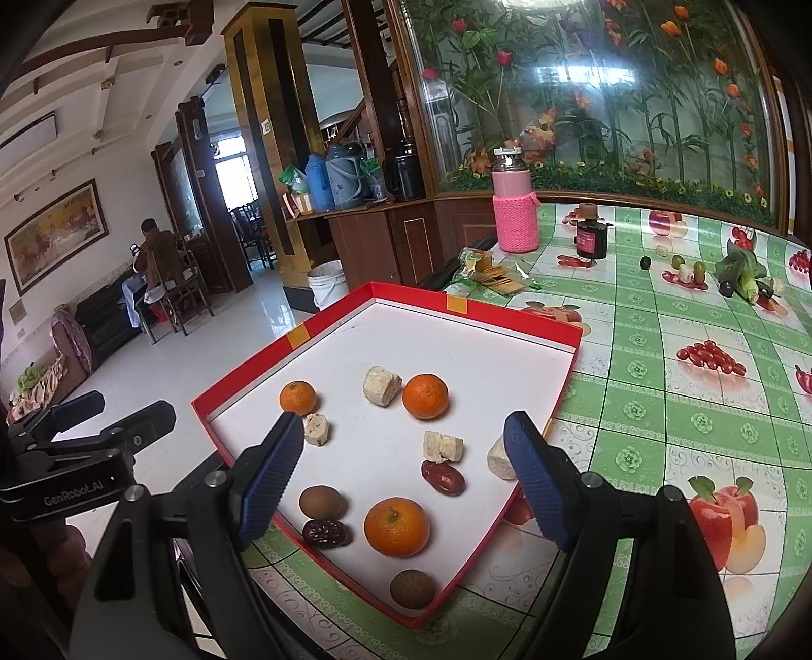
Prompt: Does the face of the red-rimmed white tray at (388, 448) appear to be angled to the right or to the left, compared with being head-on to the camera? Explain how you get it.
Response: Normal (right, down, forward): x=-0.15, y=-0.83, z=-0.53
Result: To the left.

